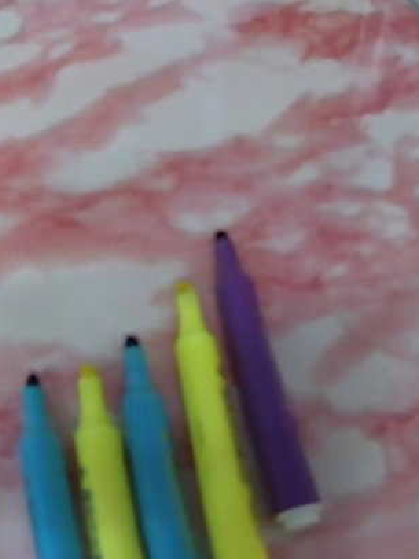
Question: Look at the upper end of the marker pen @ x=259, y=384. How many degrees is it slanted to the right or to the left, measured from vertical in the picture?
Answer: 16 deg to the left

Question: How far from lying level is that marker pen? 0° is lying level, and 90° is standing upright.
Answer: 2 deg

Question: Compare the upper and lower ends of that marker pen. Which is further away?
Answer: the upper end

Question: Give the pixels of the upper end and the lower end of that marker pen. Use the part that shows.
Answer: x=218, y=233 and x=300, y=528

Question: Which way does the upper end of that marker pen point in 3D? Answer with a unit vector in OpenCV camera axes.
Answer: x=-0.19, y=-0.81, z=0.55

